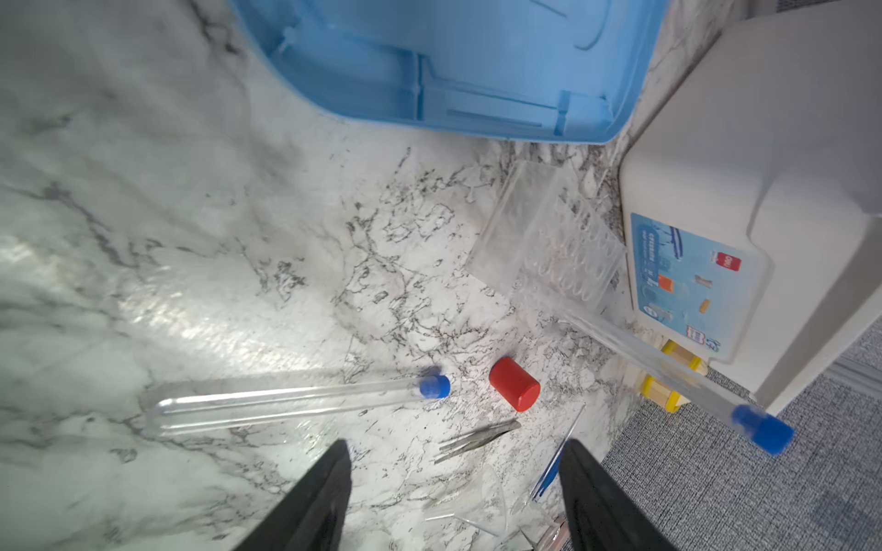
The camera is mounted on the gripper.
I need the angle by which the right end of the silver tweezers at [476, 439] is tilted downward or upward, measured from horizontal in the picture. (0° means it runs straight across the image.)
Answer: 22° upward
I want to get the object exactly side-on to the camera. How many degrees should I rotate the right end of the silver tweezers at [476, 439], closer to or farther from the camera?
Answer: turn it 41° closer to the camera
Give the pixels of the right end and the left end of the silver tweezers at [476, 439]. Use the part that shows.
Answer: [519, 422] and [433, 457]
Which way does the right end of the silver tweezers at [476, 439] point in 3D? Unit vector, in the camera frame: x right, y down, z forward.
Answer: x=0.79, y=0.05, z=0.61
